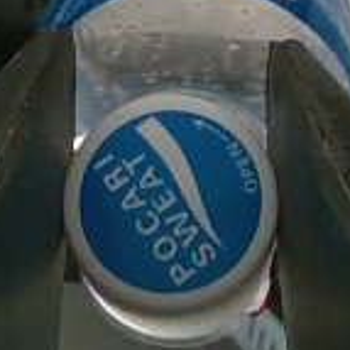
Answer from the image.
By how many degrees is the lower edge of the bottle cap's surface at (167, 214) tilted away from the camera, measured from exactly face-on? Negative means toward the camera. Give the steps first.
Normal (right, down, forward): (-0.01, 0.04, -1.00)
Result: 4

